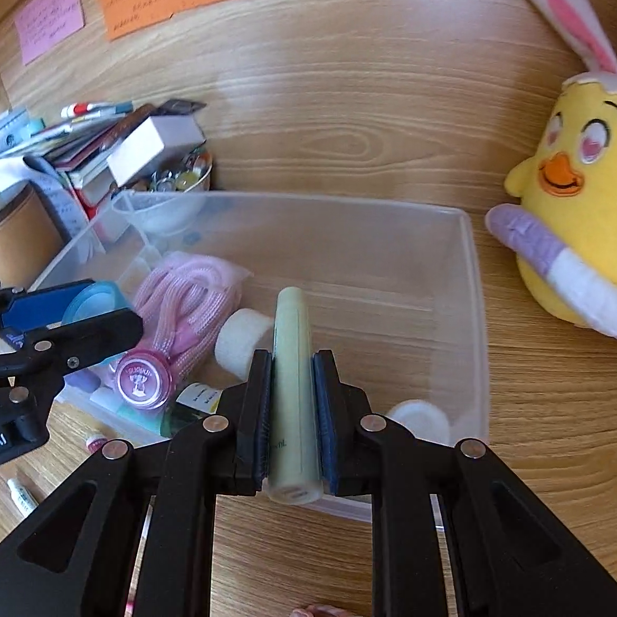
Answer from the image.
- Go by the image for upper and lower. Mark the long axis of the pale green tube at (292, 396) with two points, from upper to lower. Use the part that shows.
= (290, 287) and (294, 504)
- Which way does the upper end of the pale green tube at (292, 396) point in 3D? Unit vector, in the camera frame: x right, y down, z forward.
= (-0.06, -0.56, 0.83)
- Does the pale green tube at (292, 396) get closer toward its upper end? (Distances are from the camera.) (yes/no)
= No
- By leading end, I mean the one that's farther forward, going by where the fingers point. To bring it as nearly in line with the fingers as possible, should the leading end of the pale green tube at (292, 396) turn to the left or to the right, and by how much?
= 0 degrees
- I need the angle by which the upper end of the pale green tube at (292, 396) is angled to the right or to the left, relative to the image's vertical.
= 1 degree to the left
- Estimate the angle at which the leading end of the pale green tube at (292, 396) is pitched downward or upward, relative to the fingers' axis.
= 15 degrees upward
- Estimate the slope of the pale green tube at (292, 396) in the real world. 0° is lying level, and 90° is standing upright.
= 16 degrees
